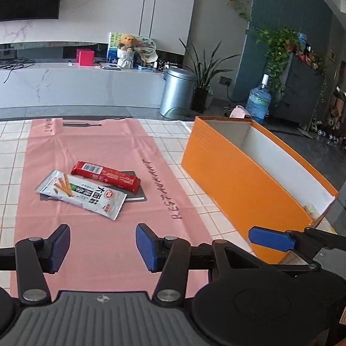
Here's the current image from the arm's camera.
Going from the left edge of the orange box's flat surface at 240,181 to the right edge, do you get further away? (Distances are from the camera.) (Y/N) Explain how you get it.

Normal (right, down, forward): (-0.80, 0.12, -0.59)
Result: N

